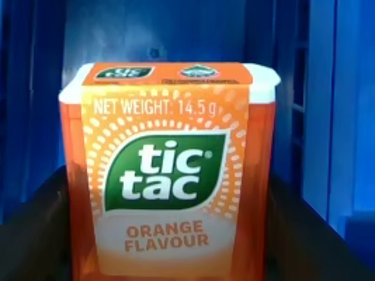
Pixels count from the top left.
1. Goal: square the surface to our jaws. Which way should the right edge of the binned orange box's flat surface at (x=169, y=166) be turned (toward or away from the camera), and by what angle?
turn it 2 degrees toward the camera
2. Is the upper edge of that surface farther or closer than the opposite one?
closer
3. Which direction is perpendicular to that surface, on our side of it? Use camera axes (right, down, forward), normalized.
x=0.03, y=0.39, z=-0.92
